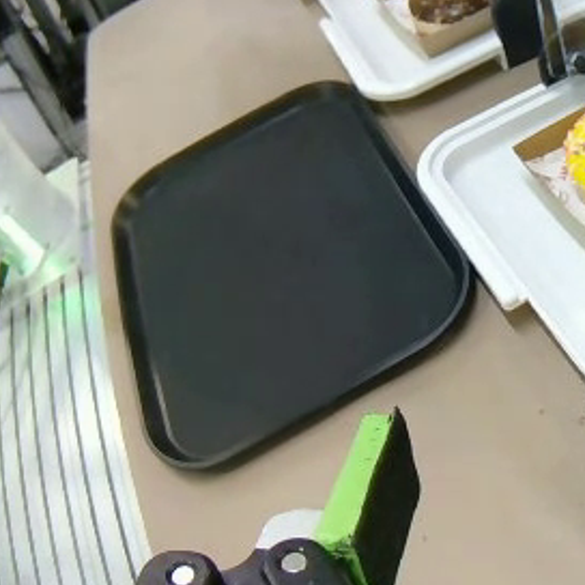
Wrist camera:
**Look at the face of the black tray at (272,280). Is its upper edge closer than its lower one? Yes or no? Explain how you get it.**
Normal (right, down, forward): (-0.44, -0.58, -0.68)
Result: no

